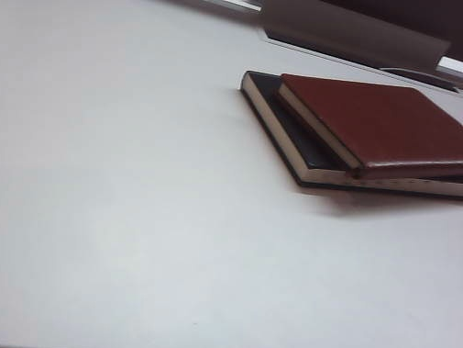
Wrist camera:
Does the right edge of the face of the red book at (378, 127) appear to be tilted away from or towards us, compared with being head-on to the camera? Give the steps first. Normal (right, down, forward): x=0.35, y=-0.76, z=-0.55
Result: away from us
